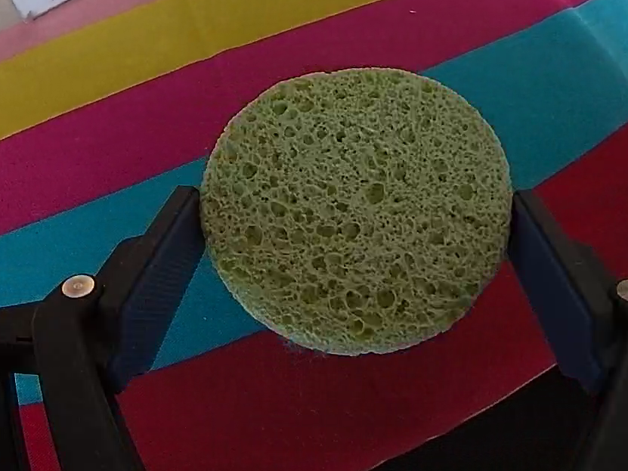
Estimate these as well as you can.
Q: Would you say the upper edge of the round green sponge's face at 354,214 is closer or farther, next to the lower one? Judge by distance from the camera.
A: Farther
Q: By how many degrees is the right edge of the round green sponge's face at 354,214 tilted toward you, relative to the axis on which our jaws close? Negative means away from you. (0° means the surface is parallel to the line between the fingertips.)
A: 1
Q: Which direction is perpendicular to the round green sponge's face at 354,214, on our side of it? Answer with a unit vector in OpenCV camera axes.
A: [-0.08, -0.22, -0.97]
